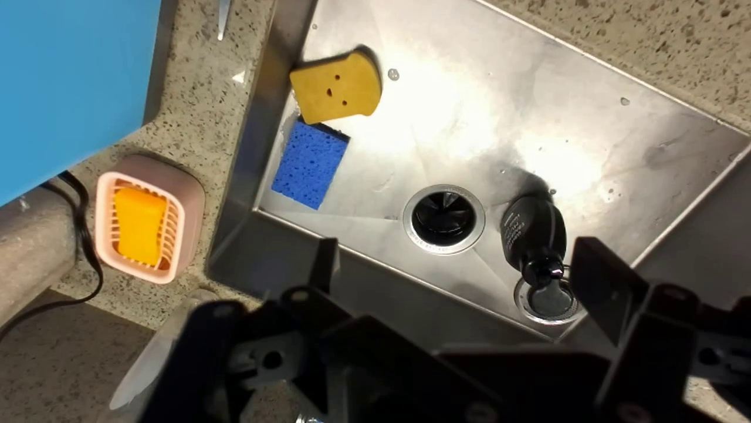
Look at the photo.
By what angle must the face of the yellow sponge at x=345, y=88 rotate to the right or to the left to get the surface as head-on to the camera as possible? turn it 10° to the right
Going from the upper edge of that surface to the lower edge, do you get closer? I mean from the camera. no
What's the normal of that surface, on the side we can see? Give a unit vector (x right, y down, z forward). x=-0.10, y=0.52, z=-0.85
